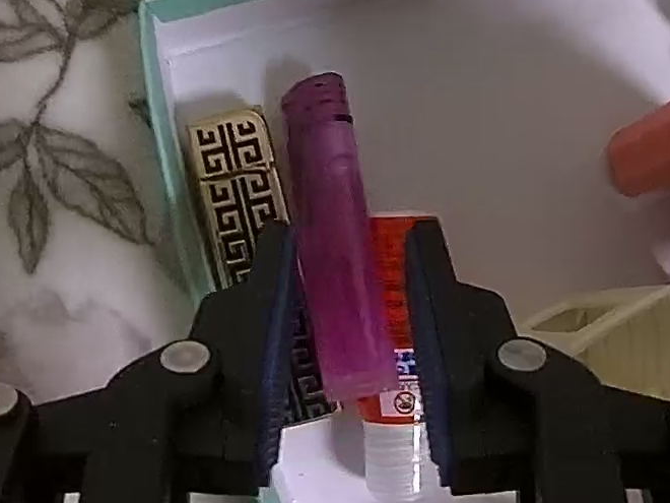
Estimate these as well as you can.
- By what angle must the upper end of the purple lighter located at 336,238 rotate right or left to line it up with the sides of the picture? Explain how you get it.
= Ends: upper 311,75; lower 363,400
Result: Turn it right by 9°.
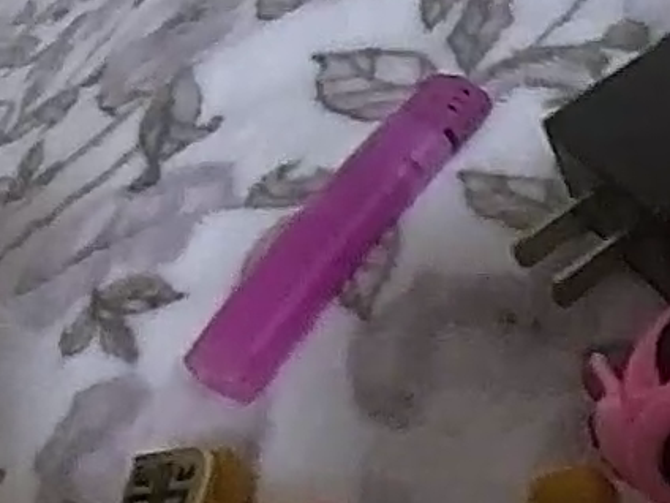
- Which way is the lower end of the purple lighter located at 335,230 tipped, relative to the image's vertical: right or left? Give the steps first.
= Ends: lower 211,394; upper 473,78
Result: Left.
